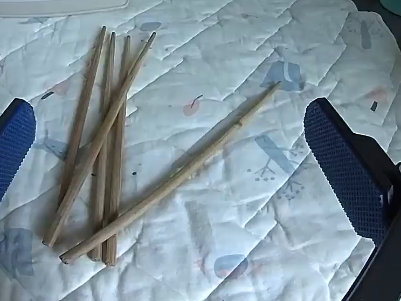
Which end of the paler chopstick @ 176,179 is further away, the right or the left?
The right end

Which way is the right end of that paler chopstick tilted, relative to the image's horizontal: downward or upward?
Upward

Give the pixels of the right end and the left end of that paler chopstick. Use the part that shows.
279,83 and 63,261

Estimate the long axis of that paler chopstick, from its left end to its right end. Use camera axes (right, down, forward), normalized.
[0.66, -0.59, 0.46]

